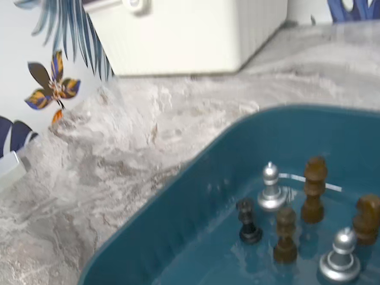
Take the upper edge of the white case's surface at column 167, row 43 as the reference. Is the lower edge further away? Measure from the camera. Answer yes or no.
Yes.
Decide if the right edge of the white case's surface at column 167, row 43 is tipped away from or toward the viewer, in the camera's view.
Toward.
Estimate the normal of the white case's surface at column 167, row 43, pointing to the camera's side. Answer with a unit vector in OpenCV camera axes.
x=-0.50, y=0.63, z=-0.60
